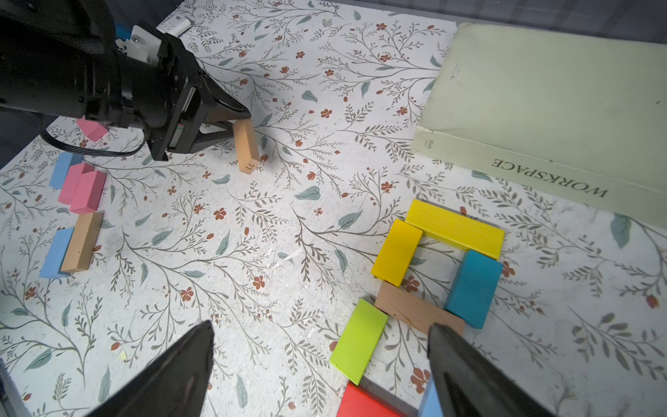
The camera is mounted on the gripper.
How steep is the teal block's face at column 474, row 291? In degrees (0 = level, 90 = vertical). 1 deg
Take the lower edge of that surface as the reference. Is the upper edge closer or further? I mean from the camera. further
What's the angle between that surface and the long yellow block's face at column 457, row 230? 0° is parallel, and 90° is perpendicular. 1 deg
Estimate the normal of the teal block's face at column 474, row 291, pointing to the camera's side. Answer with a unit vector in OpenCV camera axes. [-0.15, -0.40, -0.90]
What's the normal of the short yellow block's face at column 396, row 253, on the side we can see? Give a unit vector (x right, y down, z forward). [-0.14, -0.41, -0.90]
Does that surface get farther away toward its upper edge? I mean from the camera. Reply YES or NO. YES
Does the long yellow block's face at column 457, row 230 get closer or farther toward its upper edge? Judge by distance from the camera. farther
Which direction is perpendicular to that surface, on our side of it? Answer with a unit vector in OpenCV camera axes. [-0.13, -0.41, -0.90]
